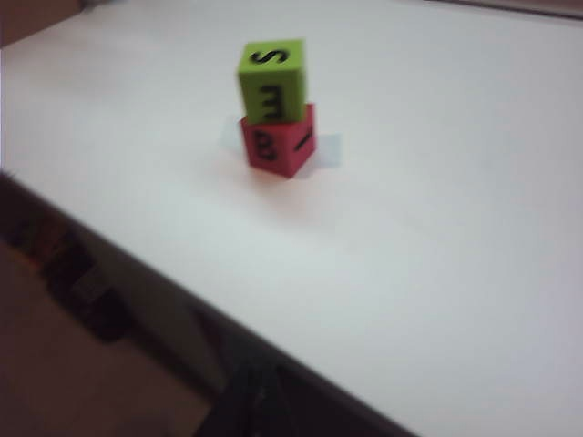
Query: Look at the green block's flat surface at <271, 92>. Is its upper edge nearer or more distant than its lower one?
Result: nearer
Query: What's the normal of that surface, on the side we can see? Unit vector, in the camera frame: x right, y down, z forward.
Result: x=-0.05, y=0.77, z=-0.63
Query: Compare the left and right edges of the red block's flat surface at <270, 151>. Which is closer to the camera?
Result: the right edge
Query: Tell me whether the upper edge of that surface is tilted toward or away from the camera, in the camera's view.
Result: toward the camera
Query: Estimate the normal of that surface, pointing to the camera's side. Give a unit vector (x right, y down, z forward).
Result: x=-0.48, y=0.67, z=-0.57
